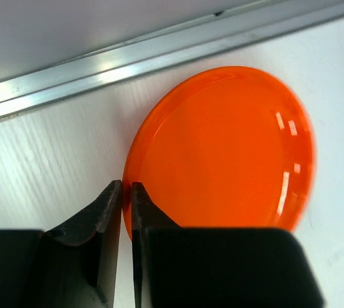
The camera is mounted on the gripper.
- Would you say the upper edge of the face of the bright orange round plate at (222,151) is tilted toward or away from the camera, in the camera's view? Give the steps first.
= Normal (right, down, forward): [0.29, 0.15, -0.94]
Result: toward
